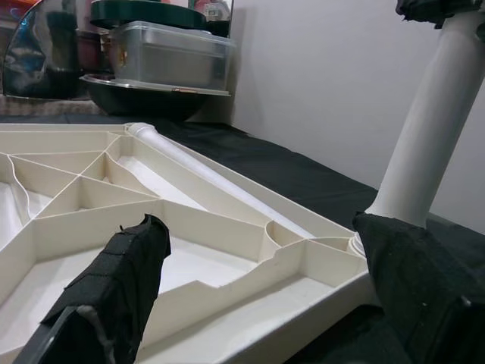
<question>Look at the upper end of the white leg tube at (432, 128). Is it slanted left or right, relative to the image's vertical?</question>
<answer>right</answer>
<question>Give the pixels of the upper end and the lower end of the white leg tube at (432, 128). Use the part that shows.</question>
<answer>(475, 12) and (398, 222)</answer>
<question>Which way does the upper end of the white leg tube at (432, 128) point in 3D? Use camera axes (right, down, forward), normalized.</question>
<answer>(0.18, -0.94, -0.28)</answer>
